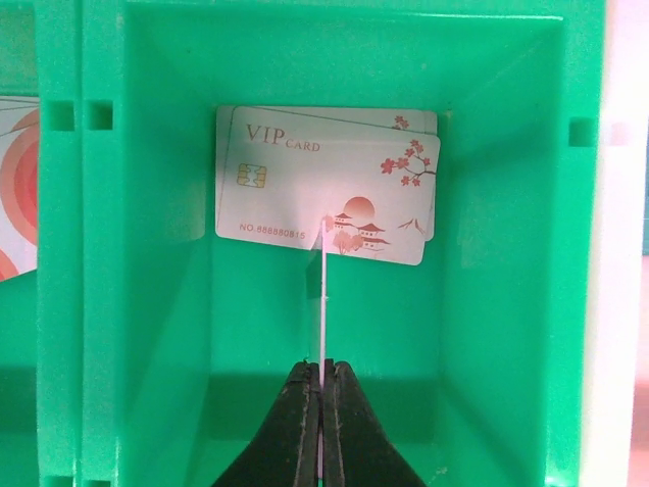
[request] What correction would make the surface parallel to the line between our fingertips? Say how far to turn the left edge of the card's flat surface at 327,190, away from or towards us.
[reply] Turn it away from us by 2°
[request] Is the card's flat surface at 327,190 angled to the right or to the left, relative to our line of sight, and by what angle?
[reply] Right by 2°
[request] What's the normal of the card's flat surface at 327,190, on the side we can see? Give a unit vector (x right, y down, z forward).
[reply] [0.03, 0.07, -1.00]
